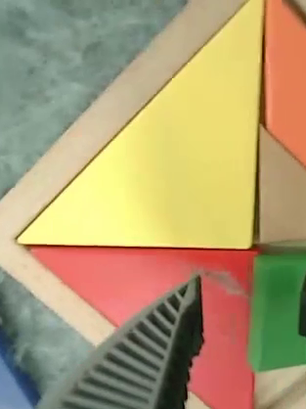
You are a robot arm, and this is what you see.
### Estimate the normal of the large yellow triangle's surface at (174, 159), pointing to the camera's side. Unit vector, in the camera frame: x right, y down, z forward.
(-0.22, 0.31, -0.92)

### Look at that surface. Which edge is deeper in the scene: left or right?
Left.

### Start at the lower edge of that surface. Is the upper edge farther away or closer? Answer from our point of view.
Closer.

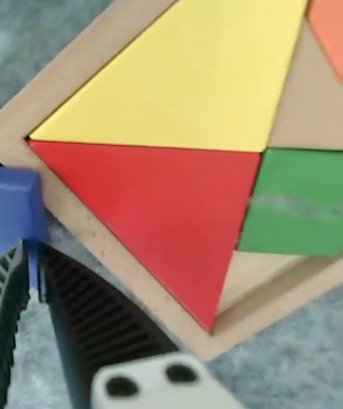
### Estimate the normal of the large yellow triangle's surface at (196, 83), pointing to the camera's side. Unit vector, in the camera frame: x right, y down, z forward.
(0.21, 0.50, -0.84)

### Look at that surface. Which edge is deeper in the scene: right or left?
Right.

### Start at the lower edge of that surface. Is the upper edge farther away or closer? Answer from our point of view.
Closer.

